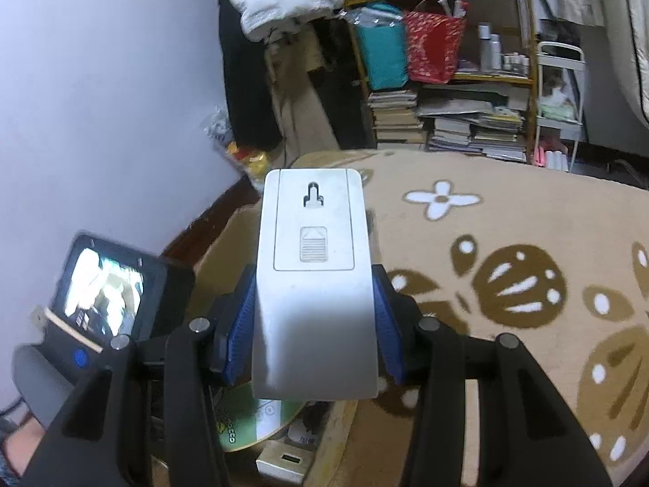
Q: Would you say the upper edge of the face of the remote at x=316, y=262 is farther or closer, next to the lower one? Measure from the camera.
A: Farther.
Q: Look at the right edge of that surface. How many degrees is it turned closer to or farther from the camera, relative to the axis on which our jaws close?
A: 1° closer.
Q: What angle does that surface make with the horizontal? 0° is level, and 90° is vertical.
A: 21°.
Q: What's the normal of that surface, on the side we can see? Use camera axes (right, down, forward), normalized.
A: x=0.02, y=-0.47, z=-0.88
